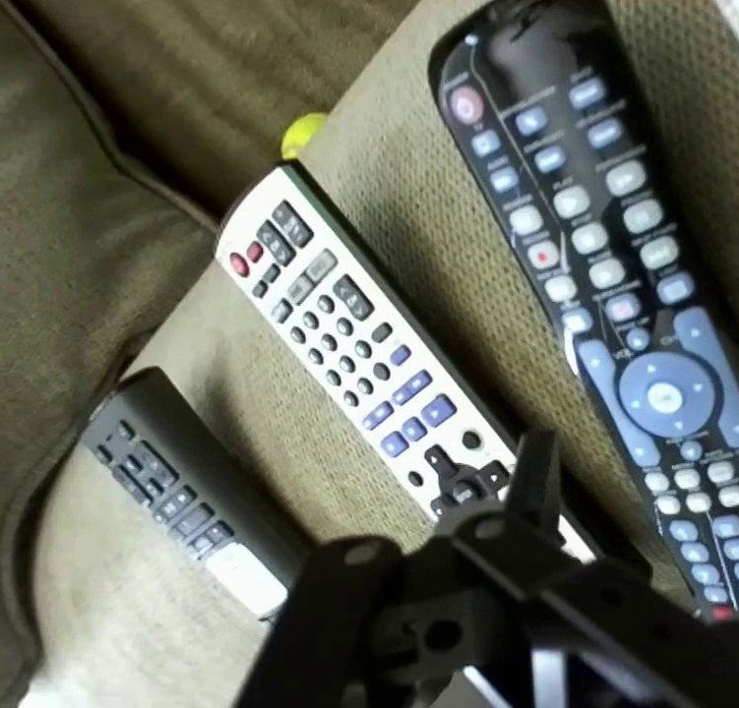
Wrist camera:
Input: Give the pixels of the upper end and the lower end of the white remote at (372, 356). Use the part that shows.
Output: (244, 186) and (488, 509)
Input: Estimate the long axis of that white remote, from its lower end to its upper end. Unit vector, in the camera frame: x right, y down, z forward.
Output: [-0.58, -0.81, 0.06]
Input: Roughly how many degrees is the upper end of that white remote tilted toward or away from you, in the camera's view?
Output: away by 3 deg
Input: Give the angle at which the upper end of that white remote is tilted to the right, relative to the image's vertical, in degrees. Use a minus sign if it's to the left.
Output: -37
